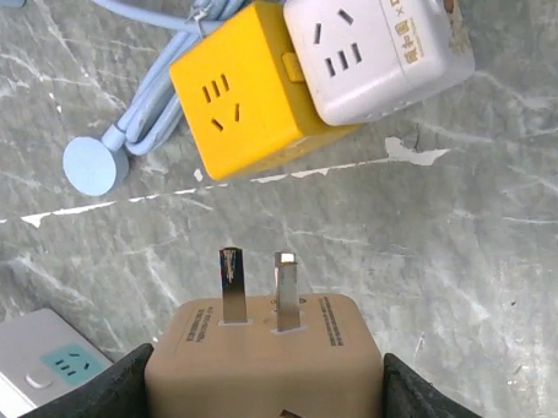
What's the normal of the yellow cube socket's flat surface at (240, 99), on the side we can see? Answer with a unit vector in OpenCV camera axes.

(-0.57, 0.18, -0.80)

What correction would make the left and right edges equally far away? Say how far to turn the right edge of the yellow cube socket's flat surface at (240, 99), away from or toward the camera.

turn it 39° away from the camera

